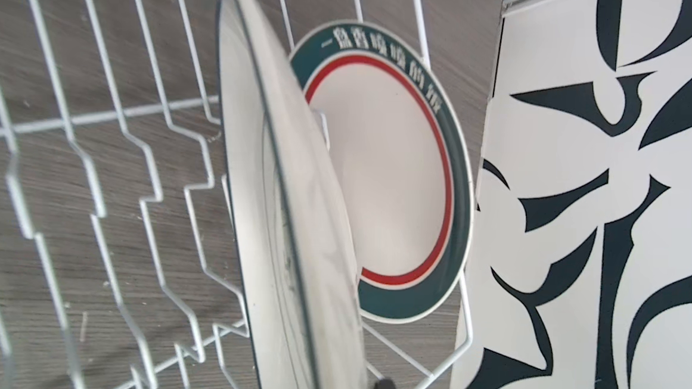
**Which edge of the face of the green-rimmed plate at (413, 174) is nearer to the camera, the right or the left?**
right

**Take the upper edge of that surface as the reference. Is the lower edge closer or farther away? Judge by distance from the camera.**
farther away

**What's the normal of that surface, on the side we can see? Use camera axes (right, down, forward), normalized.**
x=-0.51, y=0.17, z=-0.84

